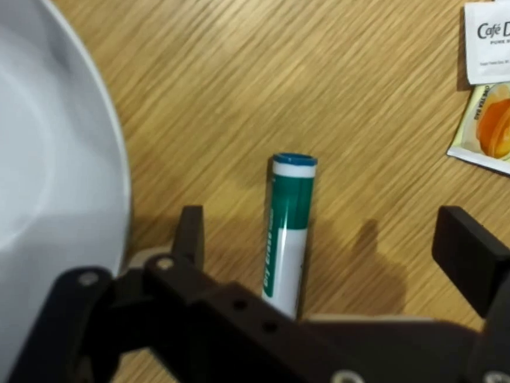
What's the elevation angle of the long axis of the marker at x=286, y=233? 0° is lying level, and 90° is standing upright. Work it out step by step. Ends: upper x=293, y=153; lower x=279, y=316
Axis, lower to upper (right, down, forward): [0.07, -0.97, -0.25]
Up: [0.18, 0.23, -0.96]
Result: 1°.
